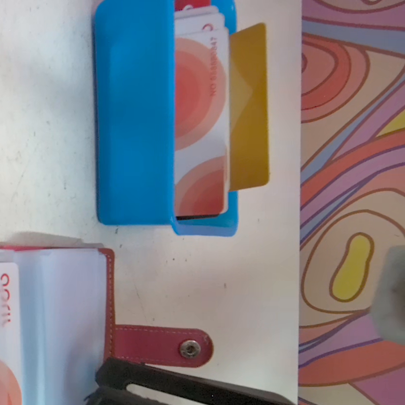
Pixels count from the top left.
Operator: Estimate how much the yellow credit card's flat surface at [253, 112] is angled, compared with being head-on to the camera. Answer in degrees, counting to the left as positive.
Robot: -17
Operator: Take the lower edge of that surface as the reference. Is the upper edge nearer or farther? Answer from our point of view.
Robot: Farther.
